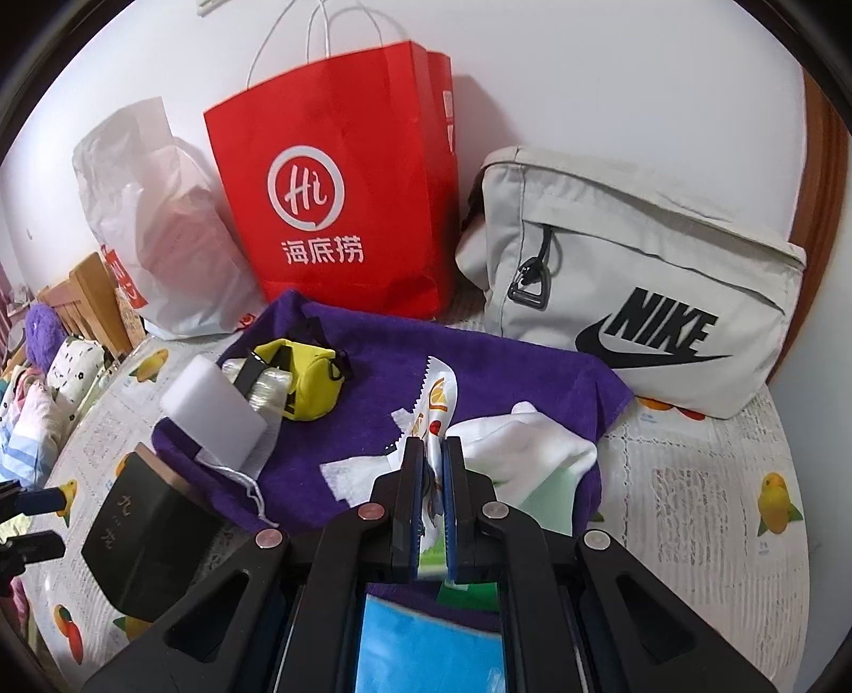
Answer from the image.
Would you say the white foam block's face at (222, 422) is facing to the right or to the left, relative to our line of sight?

Right.

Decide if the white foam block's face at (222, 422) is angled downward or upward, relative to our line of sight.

Down.

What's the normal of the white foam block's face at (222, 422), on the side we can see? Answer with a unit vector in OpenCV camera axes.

(0.87, 0.32, -0.38)

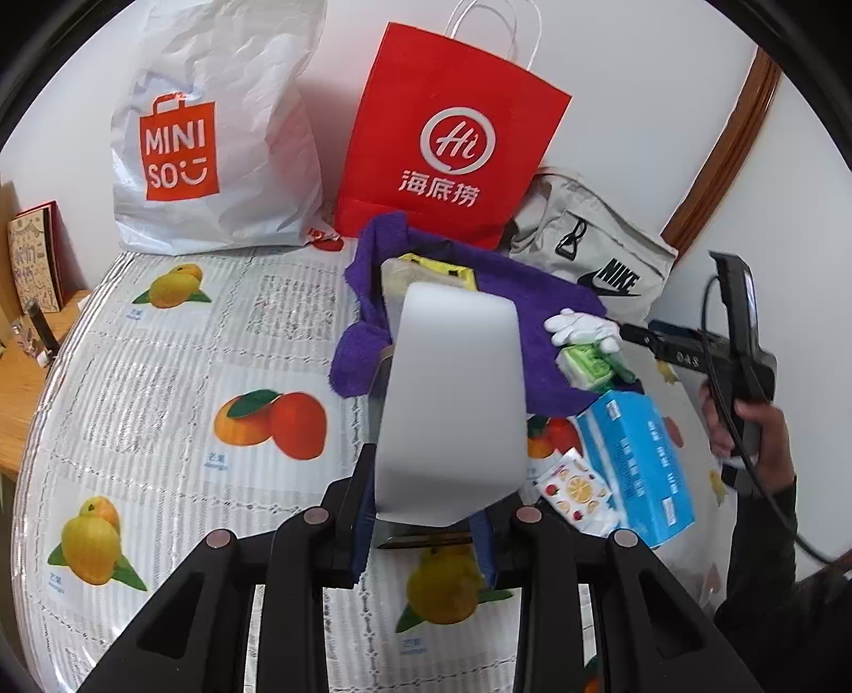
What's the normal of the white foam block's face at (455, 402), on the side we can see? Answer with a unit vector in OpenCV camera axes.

(0.02, -0.55, -0.83)

